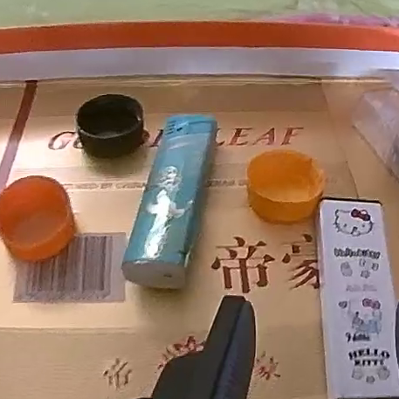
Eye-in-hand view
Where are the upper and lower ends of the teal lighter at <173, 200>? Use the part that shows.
<197, 112> and <151, 290>
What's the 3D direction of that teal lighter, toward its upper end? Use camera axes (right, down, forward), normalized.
(0.15, -0.71, 0.69)
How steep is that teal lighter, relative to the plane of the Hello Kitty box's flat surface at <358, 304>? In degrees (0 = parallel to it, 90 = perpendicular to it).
7°.
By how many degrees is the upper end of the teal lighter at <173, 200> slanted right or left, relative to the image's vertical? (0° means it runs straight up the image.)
14° right.
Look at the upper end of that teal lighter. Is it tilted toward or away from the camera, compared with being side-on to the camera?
Away.
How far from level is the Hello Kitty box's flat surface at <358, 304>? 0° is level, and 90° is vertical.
3°.
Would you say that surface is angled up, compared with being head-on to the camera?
Yes.
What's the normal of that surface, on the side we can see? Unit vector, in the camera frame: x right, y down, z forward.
(0.00, -0.61, -0.80)
